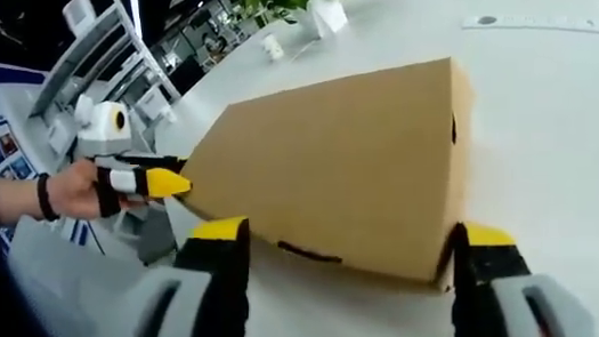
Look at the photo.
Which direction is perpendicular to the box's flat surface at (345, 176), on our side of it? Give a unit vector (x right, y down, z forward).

(-0.54, -0.55, -0.63)

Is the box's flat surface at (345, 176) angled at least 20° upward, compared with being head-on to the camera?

yes

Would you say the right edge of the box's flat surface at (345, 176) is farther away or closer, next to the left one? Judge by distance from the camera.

closer

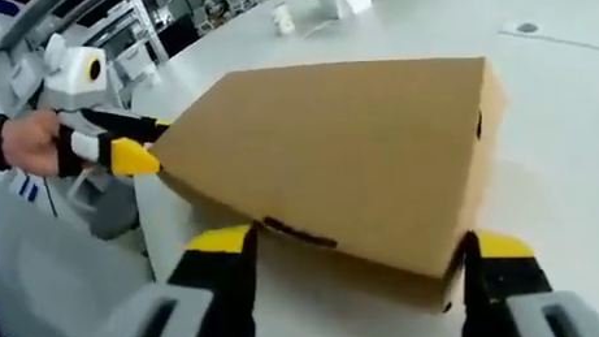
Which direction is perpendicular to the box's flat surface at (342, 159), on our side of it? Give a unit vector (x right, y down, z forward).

(-0.44, -0.63, -0.64)

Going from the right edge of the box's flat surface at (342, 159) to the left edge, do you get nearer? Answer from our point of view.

no

